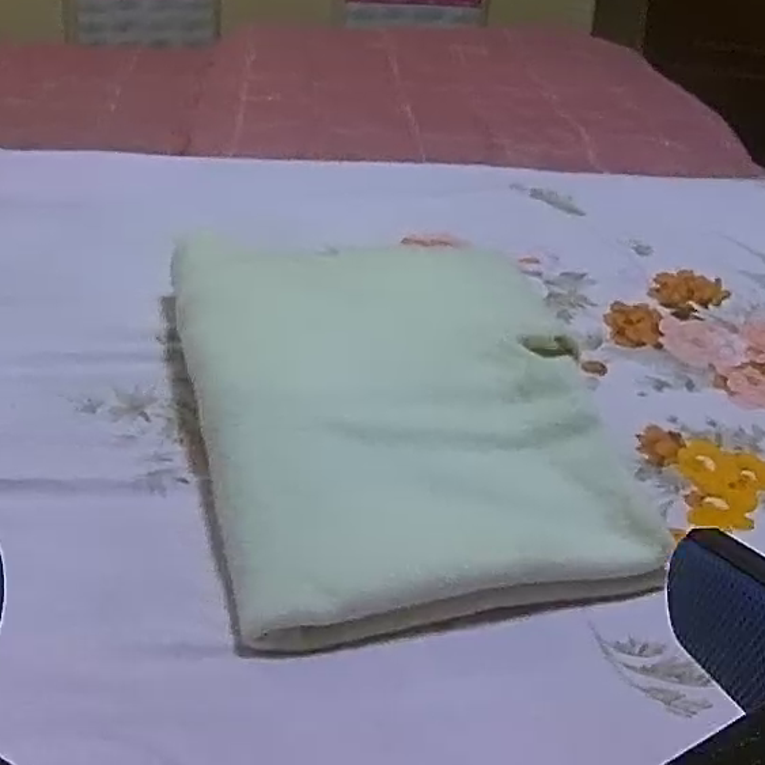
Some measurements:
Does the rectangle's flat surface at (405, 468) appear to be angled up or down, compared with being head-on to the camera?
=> up
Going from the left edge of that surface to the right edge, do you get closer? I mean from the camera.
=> nope
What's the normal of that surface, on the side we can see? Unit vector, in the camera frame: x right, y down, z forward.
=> x=0.10, y=-0.78, z=-0.62
